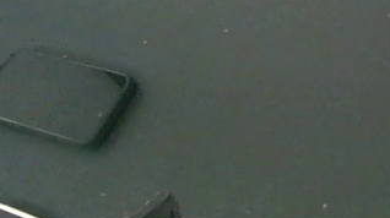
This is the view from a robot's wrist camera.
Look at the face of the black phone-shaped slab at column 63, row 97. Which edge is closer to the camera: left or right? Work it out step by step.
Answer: Normal (right, down, forward): [-0.46, -0.44, -0.77]
Result: the right edge
